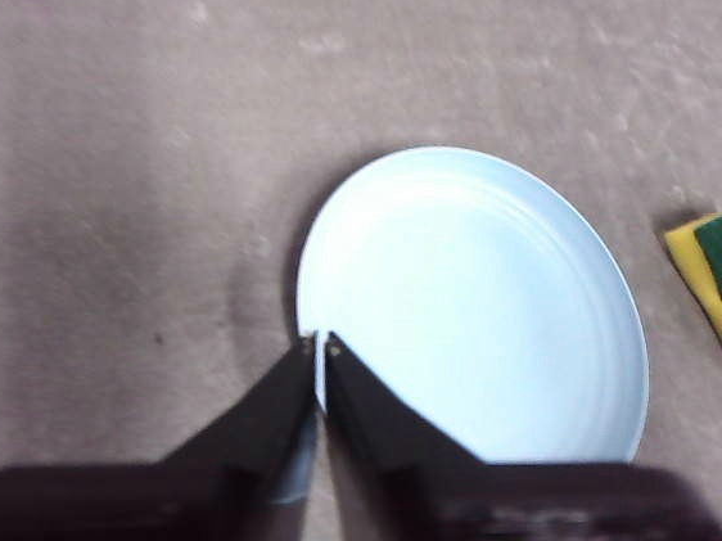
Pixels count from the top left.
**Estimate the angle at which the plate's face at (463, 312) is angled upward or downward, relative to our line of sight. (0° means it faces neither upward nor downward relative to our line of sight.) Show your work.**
Normal (right, down, forward): x=0.35, y=-0.31, z=-0.88
Result: 17° up

